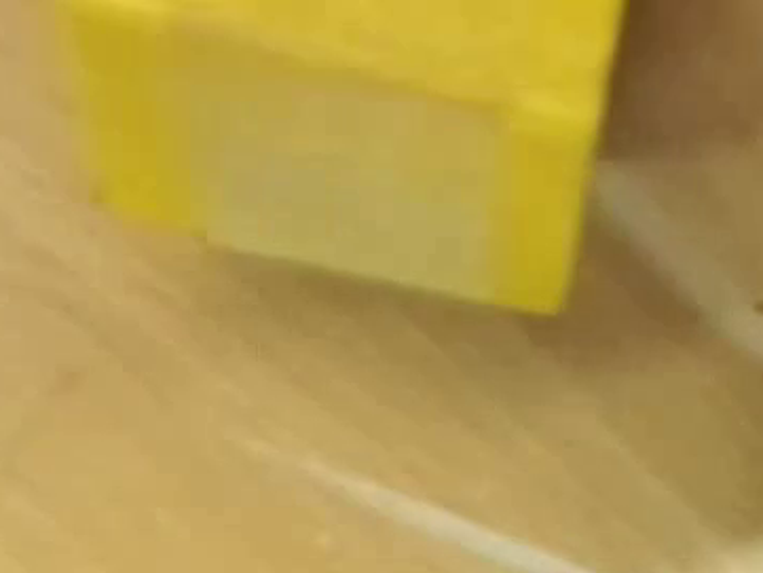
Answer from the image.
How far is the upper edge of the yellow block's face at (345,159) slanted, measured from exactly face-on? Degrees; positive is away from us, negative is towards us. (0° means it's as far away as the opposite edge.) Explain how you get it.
Normal (right, down, forward): [-0.23, 0.66, -0.72]
Result: -39
